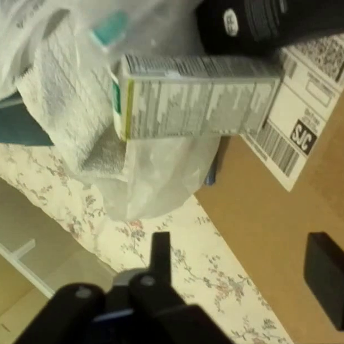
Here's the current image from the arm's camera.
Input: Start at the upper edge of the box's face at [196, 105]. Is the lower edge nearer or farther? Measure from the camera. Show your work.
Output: Normal (right, down, forward): (0.30, 0.74, -0.61)
Result: farther
